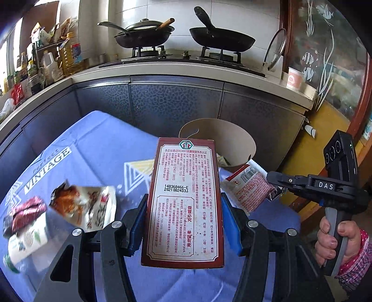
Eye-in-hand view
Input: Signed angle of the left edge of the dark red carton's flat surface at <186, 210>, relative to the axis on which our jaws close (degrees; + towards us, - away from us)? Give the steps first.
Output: Normal (right, down, forward): [0.05, -0.65, -0.76]
Line between the fingertips: [1.00, 0.01, 0.02]
Result: 2
